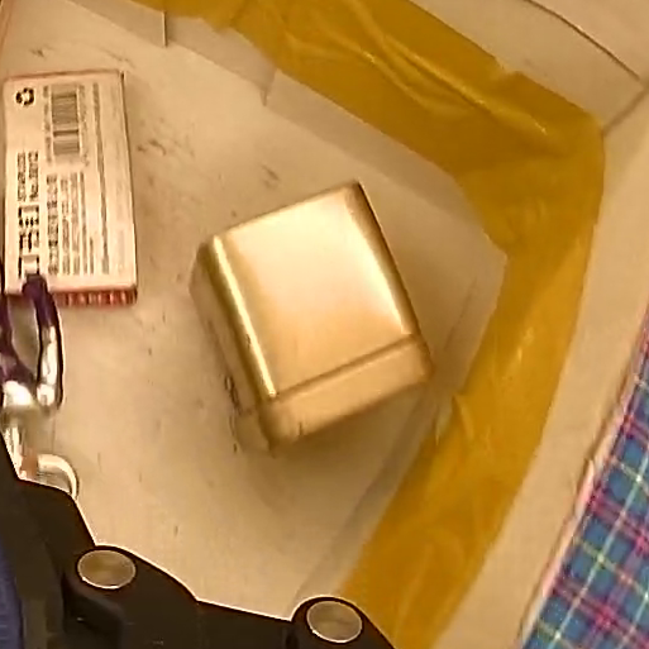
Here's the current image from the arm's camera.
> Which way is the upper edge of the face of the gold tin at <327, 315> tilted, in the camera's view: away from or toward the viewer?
Away from the viewer
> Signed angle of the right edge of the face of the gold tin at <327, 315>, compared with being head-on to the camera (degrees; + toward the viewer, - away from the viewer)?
-14
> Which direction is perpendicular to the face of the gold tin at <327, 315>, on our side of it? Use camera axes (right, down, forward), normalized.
x=0.23, y=-0.20, z=-0.95
